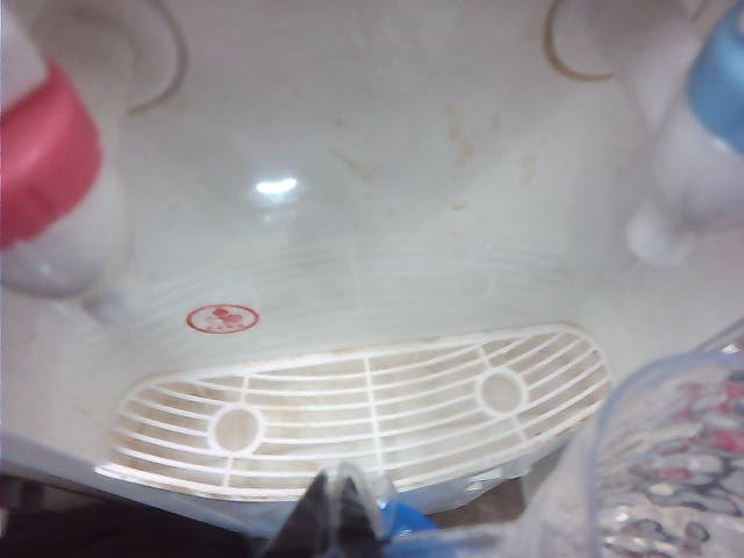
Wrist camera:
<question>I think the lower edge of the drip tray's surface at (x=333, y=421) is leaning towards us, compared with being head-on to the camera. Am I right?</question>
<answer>yes</answer>
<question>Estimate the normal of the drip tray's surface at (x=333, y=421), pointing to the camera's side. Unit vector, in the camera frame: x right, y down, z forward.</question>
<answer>x=0.03, y=-0.43, z=-0.90</answer>
